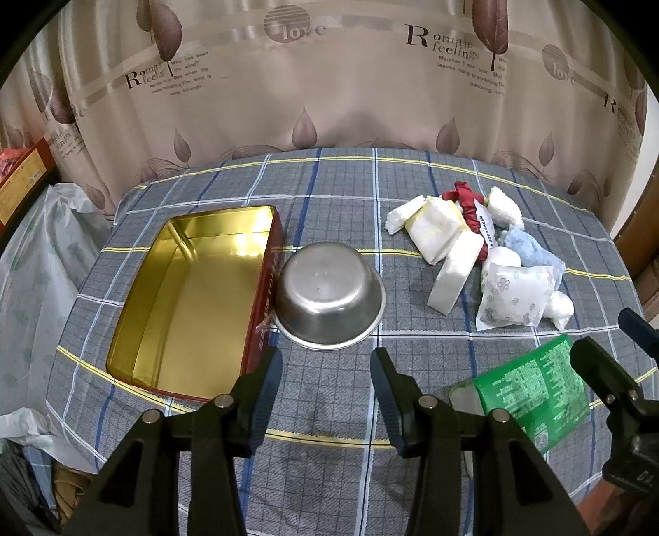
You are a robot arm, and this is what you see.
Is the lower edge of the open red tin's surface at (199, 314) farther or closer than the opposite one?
Closer
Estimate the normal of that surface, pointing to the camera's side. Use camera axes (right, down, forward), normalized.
(-0.03, -0.60, -0.80)
